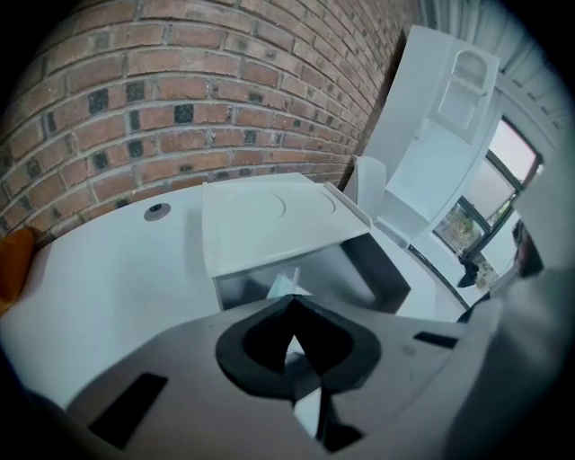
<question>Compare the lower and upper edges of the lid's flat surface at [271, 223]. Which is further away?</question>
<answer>upper</answer>
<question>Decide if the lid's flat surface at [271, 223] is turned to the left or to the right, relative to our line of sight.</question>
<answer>right</answer>
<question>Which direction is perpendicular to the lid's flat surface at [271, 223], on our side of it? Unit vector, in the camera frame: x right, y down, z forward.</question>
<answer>(0.24, -0.69, -0.68)</answer>
